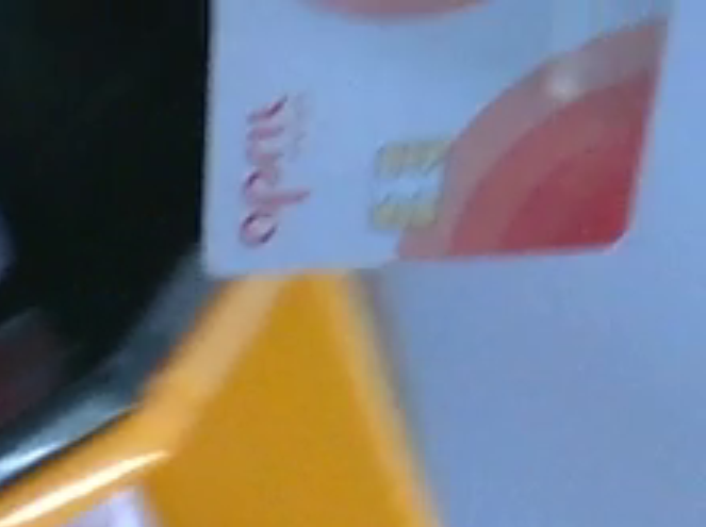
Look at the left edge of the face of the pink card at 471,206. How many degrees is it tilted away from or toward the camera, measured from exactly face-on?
3° away
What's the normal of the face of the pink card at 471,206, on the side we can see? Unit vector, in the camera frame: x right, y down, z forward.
x=-0.12, y=0.08, z=-0.99
